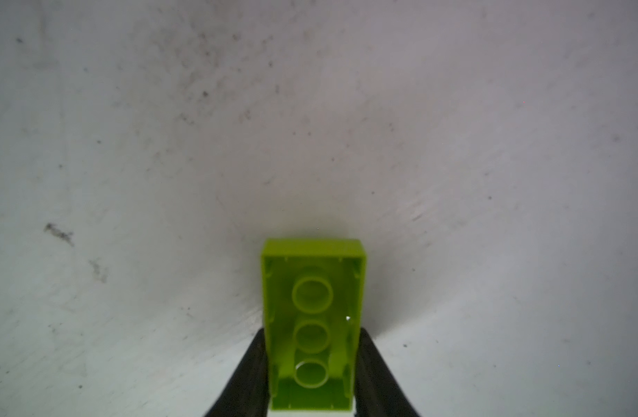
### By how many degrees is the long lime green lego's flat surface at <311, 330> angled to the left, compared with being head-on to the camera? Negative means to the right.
-1

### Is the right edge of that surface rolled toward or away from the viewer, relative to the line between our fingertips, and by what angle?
0°.

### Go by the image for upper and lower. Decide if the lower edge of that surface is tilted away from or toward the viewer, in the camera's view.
Away.

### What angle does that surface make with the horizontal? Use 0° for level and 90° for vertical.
4°.

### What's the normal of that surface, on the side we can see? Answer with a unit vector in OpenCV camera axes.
[0.05, 0.26, -0.97]

